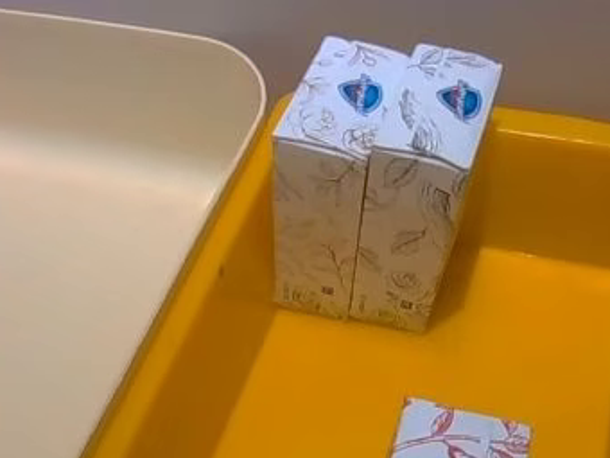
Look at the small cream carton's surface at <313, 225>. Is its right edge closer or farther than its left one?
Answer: Closer
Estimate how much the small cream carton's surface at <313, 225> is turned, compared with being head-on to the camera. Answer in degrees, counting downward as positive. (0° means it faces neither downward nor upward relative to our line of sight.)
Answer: 47
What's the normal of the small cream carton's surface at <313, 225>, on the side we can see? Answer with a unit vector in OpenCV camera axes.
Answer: (-0.30, 0.70, -0.65)
